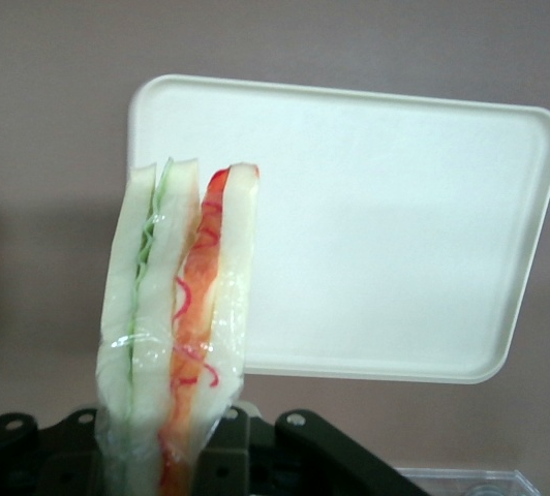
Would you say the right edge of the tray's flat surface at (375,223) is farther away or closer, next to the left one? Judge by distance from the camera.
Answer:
farther away
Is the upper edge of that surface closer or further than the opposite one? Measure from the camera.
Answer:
closer
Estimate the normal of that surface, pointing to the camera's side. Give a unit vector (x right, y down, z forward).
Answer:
[0.15, 0.22, -0.96]
